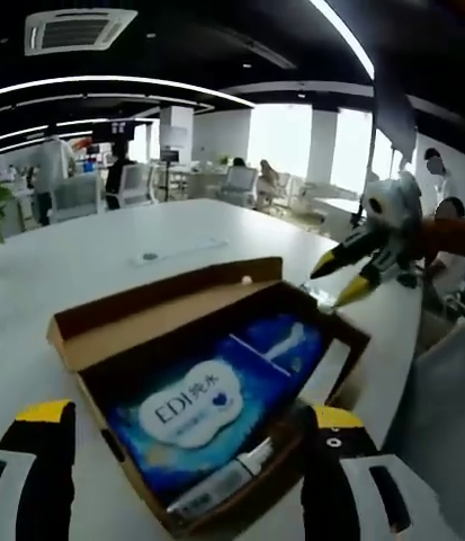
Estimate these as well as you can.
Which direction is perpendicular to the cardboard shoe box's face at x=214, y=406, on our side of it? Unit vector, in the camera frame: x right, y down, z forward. [0.13, -0.84, -0.54]
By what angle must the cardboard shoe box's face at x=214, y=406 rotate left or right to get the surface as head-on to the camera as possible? Turn it 6 degrees left
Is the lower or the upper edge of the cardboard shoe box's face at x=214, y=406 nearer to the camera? Lower
